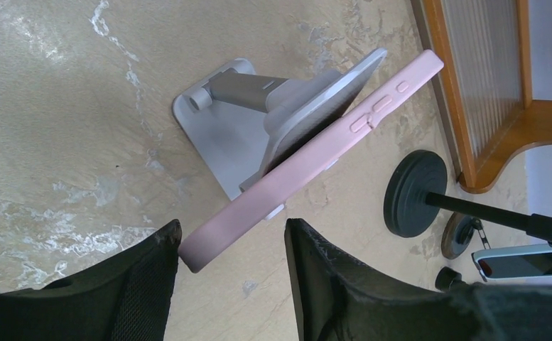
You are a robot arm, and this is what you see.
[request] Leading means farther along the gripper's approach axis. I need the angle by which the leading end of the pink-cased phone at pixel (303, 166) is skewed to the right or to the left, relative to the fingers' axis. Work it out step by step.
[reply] Ends: right (438, 57); left (184, 261)
Axis, left to right (right, down, forward): (0.74, -0.58, 0.32)
Fingers: (-0.05, -0.73, 0.68)
Result: Right by 51°.
